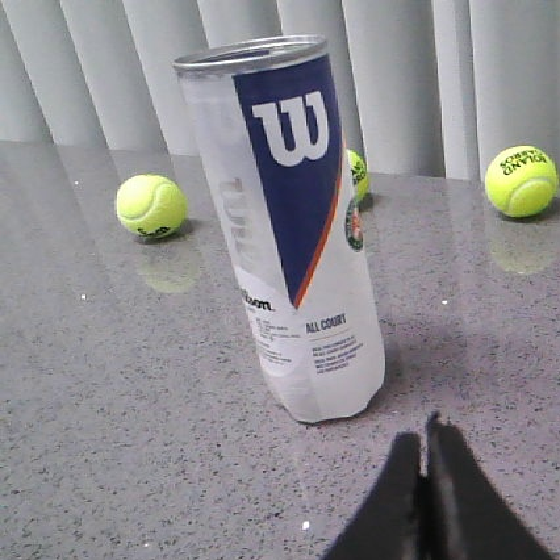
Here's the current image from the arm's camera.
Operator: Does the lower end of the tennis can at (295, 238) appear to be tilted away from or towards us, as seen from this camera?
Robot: Away from us
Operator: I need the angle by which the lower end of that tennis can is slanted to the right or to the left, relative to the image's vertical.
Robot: To the right by 13°
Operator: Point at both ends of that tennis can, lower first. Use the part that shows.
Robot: (336, 420) and (250, 41)
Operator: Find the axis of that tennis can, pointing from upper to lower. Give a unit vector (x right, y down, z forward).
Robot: x=0.21, y=0.86, z=0.47
